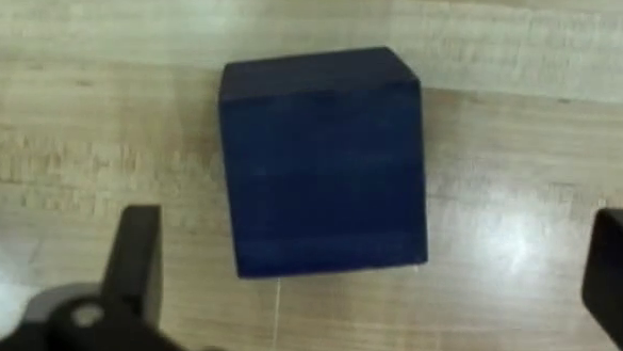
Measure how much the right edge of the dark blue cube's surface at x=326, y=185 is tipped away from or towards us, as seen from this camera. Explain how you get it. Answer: Normal (right, down, forward): x=0.03, y=0.29, z=-0.96
Result: 3 deg away
